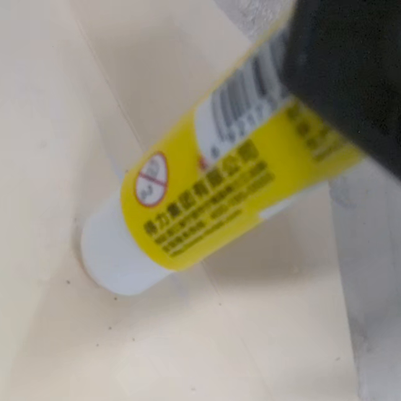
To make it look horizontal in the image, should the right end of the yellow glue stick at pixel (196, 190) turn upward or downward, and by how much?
Turn it 39° downward
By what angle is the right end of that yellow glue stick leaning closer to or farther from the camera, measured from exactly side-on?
36° closer to the camera
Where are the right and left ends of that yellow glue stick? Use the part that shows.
(326, 83) and (90, 275)
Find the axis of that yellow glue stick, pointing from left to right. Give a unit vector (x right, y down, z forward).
(0.70, -0.47, -0.54)
